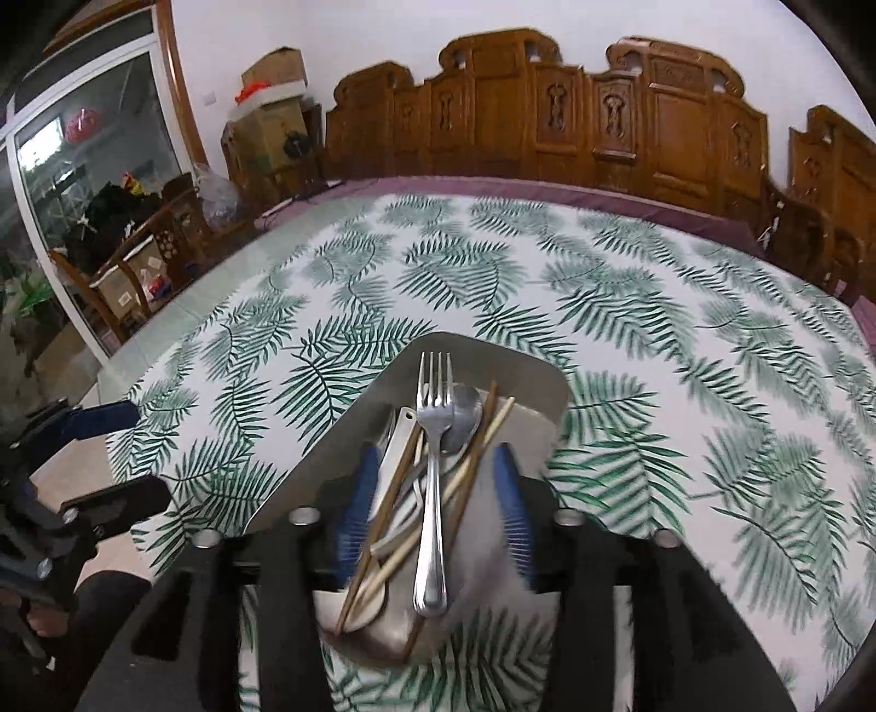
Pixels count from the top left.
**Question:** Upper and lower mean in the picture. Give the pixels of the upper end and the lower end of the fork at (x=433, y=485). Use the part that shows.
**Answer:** (x=436, y=352) and (x=429, y=617)

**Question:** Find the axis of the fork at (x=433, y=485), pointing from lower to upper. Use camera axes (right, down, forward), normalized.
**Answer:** [0.02, -0.80, 0.59]

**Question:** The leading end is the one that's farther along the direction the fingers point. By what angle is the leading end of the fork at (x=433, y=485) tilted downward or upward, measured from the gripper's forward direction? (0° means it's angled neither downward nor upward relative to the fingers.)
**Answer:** Up by 41°

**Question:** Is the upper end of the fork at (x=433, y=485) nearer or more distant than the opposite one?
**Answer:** More distant

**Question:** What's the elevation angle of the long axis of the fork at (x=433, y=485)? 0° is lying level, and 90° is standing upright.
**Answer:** 11°

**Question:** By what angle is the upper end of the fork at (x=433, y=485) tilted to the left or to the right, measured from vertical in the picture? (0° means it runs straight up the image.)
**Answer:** Right by 2°

